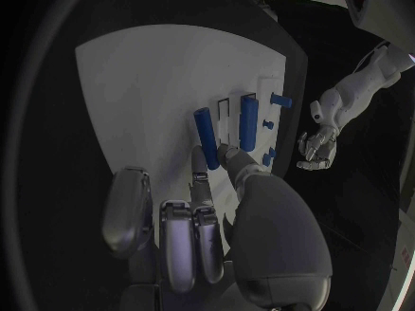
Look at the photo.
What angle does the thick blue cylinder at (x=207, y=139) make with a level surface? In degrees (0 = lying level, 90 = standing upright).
4°

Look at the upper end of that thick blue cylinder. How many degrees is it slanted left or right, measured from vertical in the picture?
11° left

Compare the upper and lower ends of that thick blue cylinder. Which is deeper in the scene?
Lower

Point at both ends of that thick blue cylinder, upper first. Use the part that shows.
(x=201, y=108) and (x=214, y=169)

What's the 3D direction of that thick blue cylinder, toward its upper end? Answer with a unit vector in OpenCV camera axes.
(-0.23, -0.84, -0.49)

